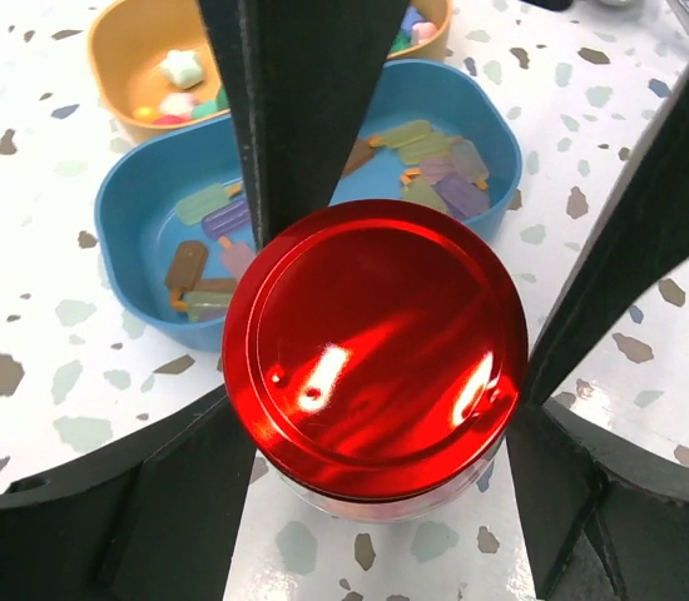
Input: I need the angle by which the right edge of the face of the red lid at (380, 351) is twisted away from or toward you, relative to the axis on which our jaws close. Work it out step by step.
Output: Normal (right, down, forward): [-0.11, -0.40, -0.91]
Line between the fingertips: [0.99, 0.00, -0.11]
Result: 0 degrees
